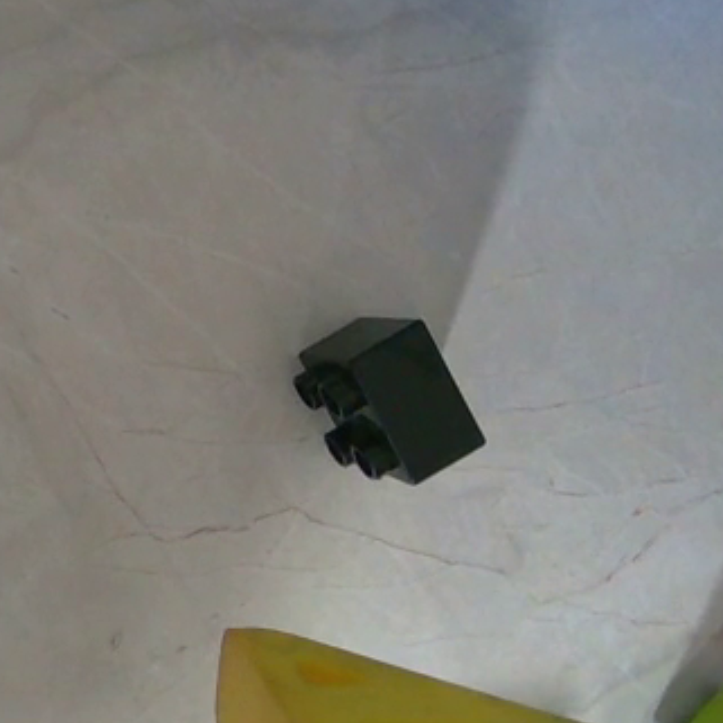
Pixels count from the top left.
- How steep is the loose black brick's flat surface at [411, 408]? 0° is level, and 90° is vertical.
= 2 deg
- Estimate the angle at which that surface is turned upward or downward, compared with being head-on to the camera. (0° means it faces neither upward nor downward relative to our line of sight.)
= 6 deg downward
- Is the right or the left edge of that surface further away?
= the right edge
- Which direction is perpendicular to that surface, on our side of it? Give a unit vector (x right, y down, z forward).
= (0.37, 0.04, -0.93)
